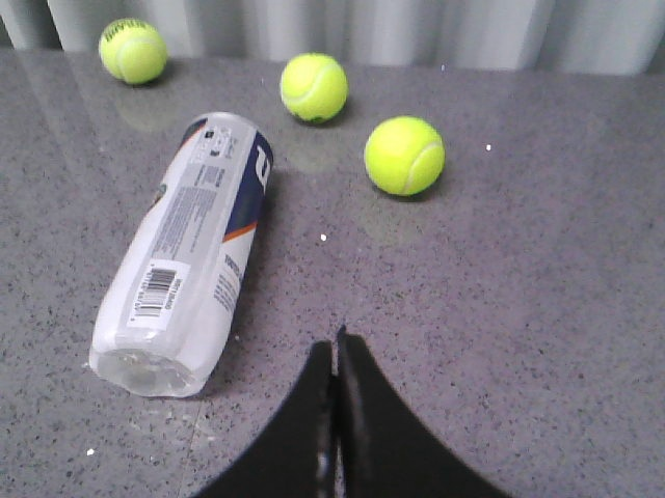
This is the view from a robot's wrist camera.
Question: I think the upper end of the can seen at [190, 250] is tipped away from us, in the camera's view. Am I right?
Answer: Yes.

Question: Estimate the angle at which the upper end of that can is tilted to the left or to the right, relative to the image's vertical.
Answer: Right by 21°.

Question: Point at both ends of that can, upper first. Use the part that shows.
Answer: [240, 116] and [134, 393]

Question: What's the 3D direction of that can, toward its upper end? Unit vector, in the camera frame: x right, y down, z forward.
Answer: [0.11, -0.76, 0.64]

